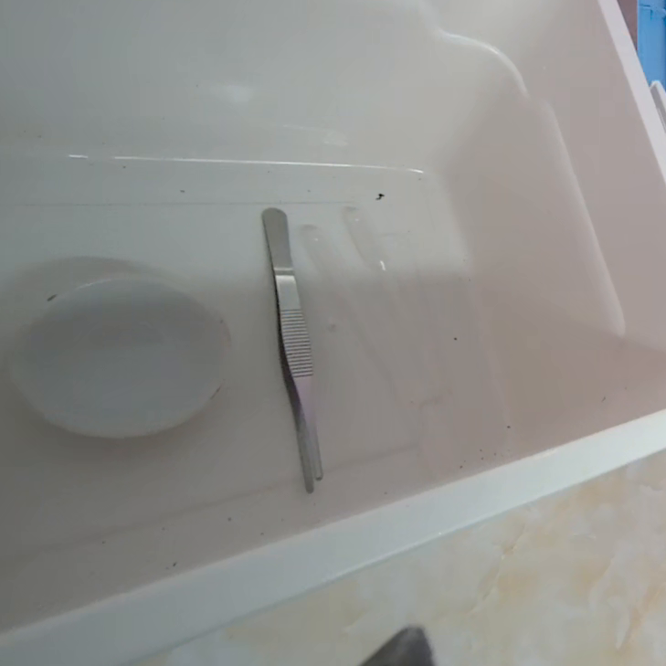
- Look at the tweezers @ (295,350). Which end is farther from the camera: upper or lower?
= upper
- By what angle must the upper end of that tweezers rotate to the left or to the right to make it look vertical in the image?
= turn it right by 8°
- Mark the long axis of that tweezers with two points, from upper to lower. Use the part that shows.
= (275,207) and (314,491)
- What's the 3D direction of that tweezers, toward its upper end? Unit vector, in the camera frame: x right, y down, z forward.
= (-0.14, -0.93, 0.34)
